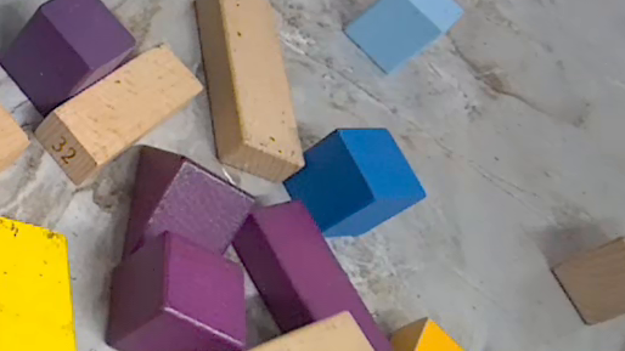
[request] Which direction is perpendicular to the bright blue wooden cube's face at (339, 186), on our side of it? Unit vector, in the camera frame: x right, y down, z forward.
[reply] [-0.56, 0.12, -0.82]
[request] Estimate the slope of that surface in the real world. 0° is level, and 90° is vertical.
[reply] 90 degrees
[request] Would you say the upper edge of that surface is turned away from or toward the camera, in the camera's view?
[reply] toward
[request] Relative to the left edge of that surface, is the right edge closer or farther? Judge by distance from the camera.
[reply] closer
